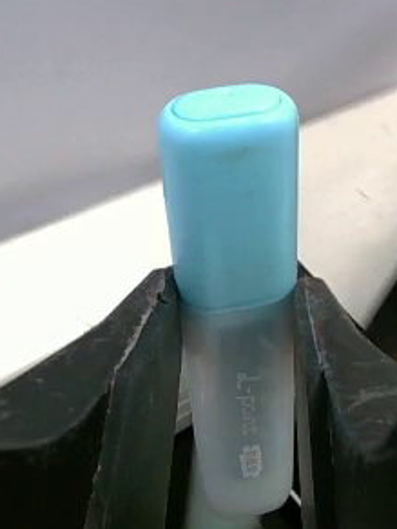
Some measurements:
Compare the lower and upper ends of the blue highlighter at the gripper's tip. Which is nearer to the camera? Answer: the upper end
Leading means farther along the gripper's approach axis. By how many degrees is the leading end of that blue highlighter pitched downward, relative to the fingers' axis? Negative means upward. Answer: -73
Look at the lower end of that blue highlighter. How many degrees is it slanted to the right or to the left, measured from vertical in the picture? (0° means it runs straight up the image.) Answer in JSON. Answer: {"direction": "right", "degrees": 3}
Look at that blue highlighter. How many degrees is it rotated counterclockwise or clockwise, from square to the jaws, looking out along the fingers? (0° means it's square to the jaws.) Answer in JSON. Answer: {"direction": "CCW", "degrees": 1}
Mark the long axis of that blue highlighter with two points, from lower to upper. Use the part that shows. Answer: (250, 515) and (225, 85)
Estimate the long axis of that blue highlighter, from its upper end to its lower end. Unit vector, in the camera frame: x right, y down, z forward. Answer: x=0.08, y=0.79, z=0.60
